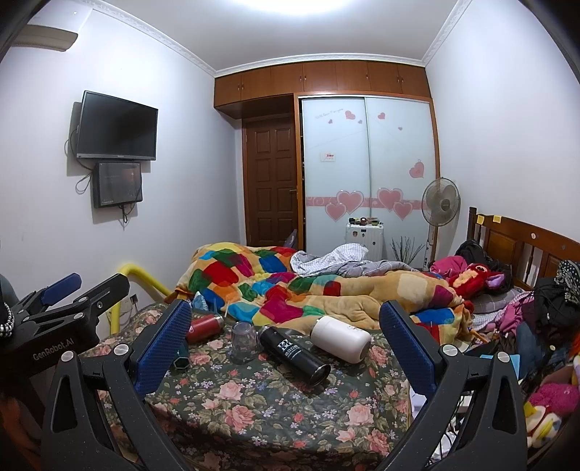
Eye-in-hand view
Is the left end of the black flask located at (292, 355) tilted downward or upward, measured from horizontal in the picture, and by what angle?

38° up

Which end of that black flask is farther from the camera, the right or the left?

left

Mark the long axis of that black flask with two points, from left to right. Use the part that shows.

(260, 330) and (325, 379)

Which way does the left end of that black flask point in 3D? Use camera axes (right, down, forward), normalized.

[-0.63, -0.15, 0.76]

